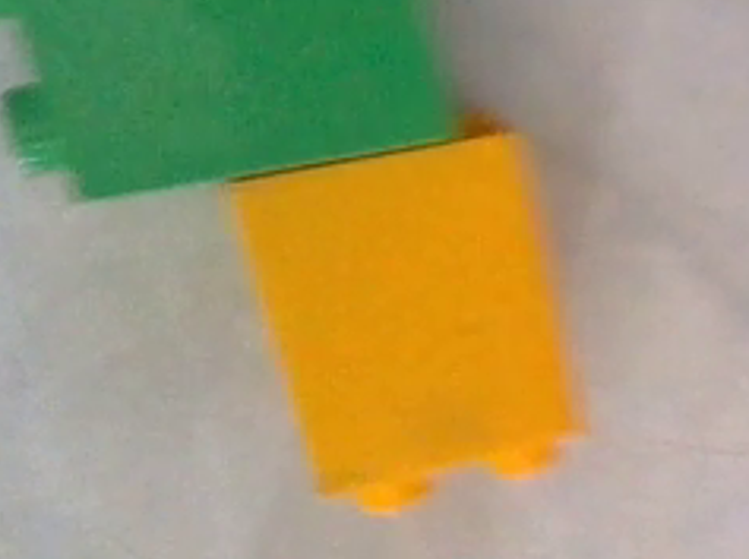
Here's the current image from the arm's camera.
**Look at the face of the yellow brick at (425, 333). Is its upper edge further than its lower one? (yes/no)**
No

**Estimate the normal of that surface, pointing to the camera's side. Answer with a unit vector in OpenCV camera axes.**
(-0.01, 0.18, -0.98)

